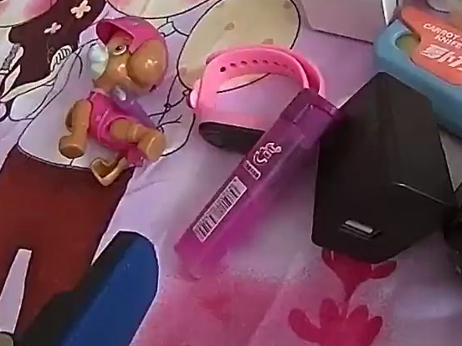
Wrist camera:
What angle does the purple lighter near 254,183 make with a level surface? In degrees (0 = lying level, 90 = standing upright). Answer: 17°.
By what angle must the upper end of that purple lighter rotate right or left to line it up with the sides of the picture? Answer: Turn it left by 38°.
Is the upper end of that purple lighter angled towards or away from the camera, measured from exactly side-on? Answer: Towards the camera.
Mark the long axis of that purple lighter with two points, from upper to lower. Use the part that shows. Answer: 323,95 and 185,271
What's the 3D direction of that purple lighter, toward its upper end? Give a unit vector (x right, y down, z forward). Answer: x=0.61, y=-0.78, z=-0.15
